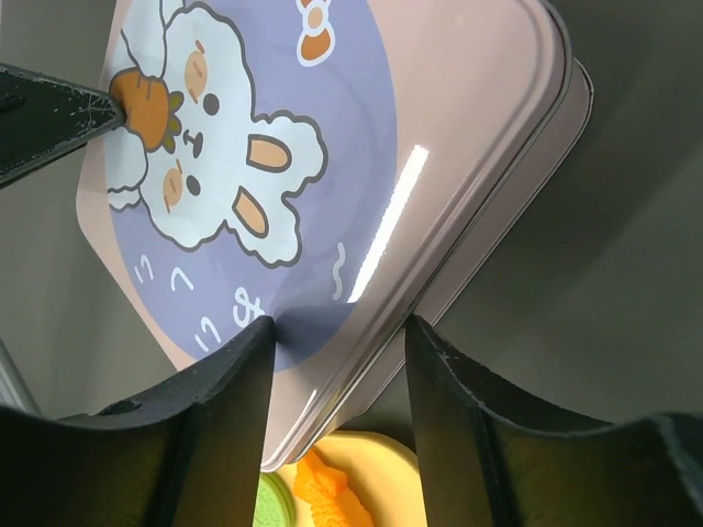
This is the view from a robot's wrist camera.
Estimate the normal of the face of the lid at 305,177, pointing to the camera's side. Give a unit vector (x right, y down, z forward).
x=-0.60, y=0.11, z=-0.79
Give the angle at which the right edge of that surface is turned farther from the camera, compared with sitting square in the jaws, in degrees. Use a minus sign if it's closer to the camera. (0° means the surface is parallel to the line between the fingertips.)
-38
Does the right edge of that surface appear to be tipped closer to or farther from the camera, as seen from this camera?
closer
